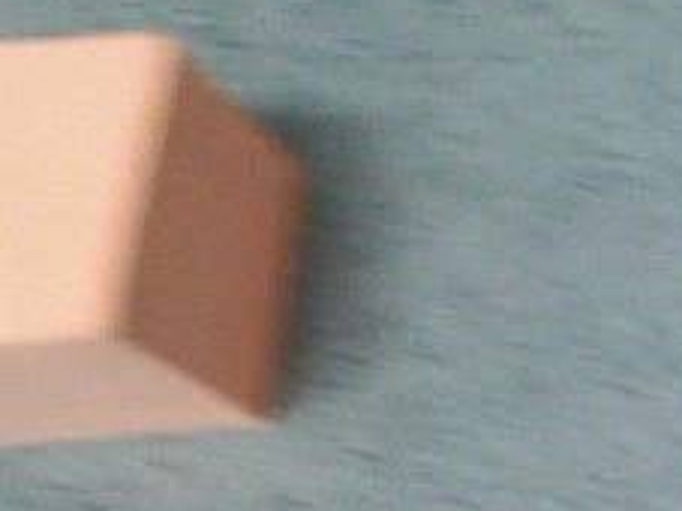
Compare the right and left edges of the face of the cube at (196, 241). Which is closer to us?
The left edge
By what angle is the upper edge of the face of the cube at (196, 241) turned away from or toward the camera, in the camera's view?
Away from the camera by 2°
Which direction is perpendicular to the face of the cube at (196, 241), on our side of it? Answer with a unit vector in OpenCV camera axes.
x=0.91, y=-0.01, z=-0.42
